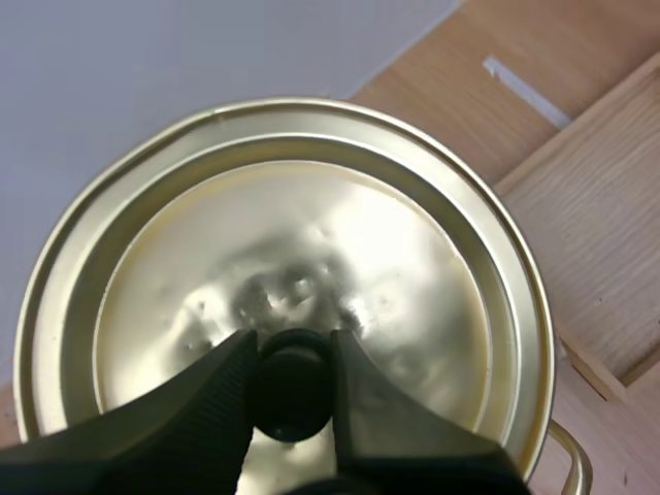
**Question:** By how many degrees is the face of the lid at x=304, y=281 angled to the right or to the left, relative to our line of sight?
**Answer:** 5° left

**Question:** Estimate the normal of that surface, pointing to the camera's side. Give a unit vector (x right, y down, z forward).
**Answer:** [-0.02, -0.08, -1.00]

